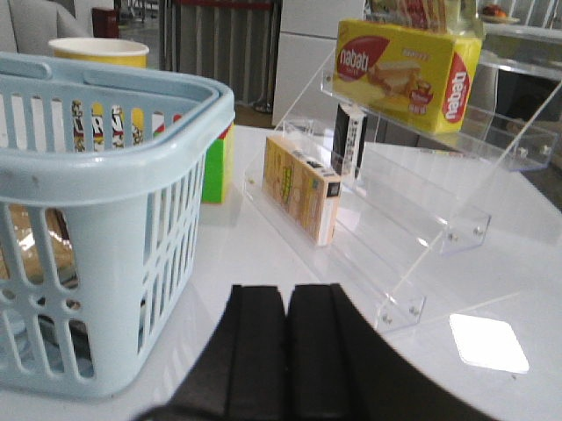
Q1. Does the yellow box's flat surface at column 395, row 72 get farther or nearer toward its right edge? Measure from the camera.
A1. nearer

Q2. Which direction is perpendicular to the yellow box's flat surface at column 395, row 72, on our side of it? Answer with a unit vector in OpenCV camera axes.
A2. x=-0.89, y=0.14, z=-0.44

